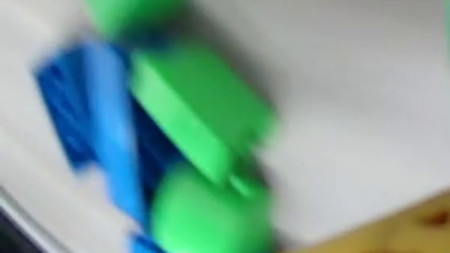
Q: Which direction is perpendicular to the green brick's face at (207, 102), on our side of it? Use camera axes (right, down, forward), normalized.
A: x=0.35, y=-0.67, z=-0.66
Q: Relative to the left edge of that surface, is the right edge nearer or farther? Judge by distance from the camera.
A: farther
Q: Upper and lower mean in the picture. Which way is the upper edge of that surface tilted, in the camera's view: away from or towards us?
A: away
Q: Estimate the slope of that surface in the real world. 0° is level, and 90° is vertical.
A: 88°
